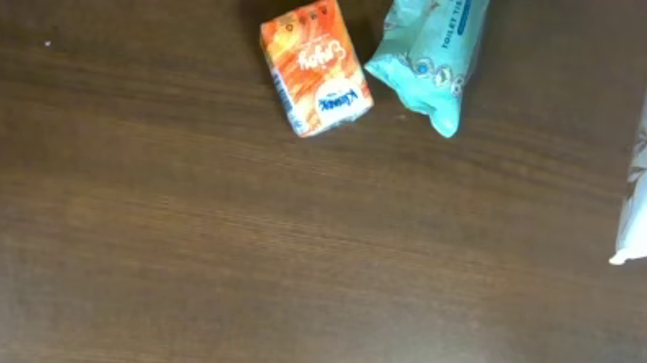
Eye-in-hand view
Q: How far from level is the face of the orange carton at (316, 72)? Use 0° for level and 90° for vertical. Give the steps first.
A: Normal (right, down, forward): (0.15, 0.08, -0.99)
Up: (0.24, -0.08, -0.97)
Result: 11 degrees
